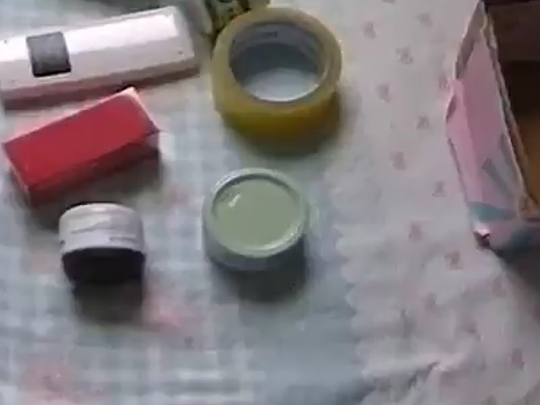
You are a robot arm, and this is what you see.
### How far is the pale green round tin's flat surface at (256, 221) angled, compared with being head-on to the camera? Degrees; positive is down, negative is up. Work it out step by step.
Normal (right, down, forward): [0.05, -0.38, -0.92]
Result: -21

